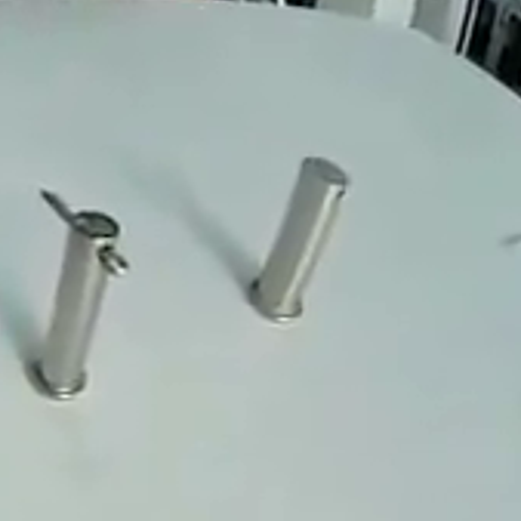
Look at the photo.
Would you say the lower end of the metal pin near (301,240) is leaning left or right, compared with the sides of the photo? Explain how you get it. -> Ends: lower (268,317); upper (329,162)
Result: Left.
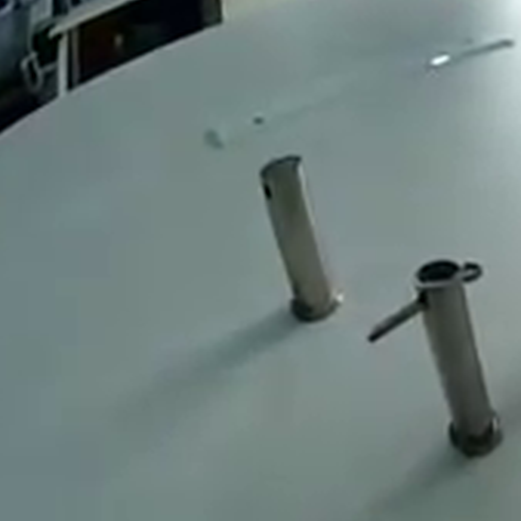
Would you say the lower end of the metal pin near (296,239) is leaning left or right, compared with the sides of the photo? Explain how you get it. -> Ends: lower (321,317); upper (276,159)
Result: Right.
